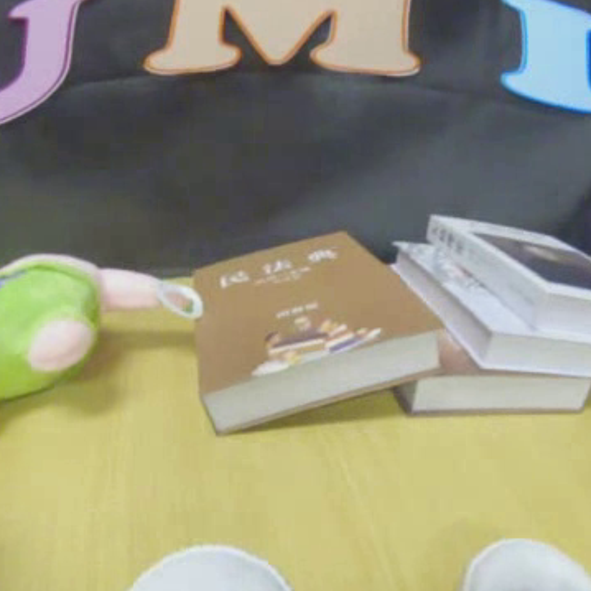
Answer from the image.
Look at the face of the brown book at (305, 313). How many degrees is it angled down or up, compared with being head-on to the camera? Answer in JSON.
{"direction": "up", "degrees": 63}
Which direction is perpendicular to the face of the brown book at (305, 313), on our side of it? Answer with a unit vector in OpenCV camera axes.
x=-0.22, y=-0.89, z=-0.40
